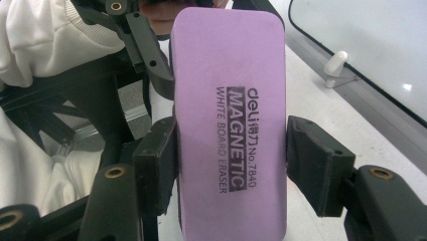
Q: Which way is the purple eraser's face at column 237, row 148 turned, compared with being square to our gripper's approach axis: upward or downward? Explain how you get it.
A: Normal (right, down, forward): (0.18, 0.03, -0.98)
Fingers: (-0.01, -0.31, 0.95)
Result: up
